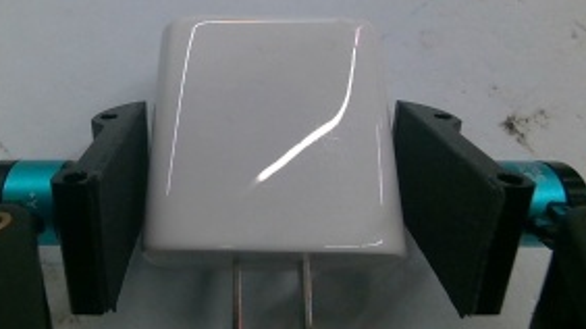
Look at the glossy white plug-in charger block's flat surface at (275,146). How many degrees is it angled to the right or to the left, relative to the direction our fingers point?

0°.

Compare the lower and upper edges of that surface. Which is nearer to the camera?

Lower.

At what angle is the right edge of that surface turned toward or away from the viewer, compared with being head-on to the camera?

Away by 5°.

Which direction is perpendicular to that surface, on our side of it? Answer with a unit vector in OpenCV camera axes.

(0.12, -0.33, -0.94)

